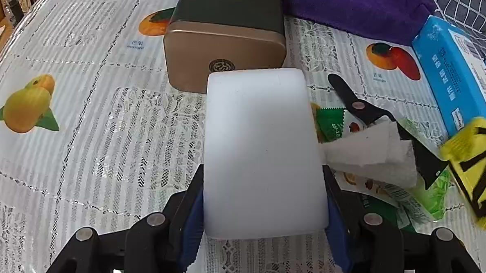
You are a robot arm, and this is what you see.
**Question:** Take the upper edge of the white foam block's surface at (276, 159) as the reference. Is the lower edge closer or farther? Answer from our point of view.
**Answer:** Closer

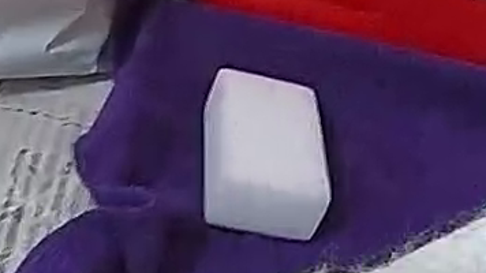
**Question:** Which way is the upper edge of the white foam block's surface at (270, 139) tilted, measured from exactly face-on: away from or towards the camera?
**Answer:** Away

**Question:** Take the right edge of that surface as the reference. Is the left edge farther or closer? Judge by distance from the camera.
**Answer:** Closer

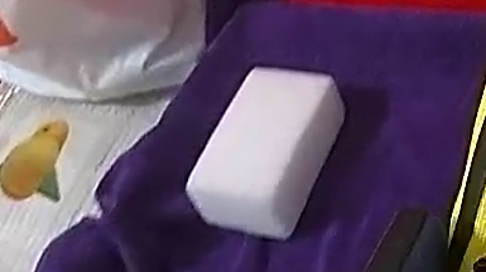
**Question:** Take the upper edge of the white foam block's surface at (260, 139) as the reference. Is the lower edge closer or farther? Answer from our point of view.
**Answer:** Closer

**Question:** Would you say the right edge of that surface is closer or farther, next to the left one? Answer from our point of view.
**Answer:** Closer

